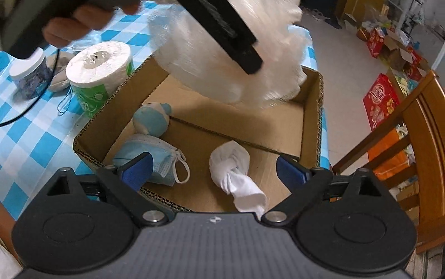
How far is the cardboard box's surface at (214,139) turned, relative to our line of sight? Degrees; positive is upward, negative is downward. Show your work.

Normal (right, down, forward): [0.09, -0.54, -0.84]
Result: 33

